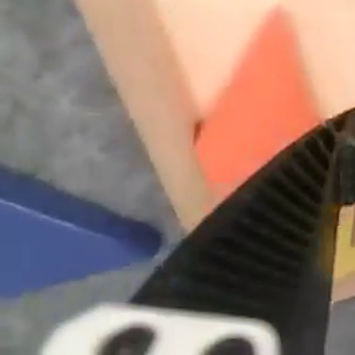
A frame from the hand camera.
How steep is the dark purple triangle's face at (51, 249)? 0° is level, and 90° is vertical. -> 3°
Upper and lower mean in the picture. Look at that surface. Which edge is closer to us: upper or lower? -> the upper edge
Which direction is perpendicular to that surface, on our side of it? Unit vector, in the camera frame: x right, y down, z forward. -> [-0.06, 0.57, -0.82]
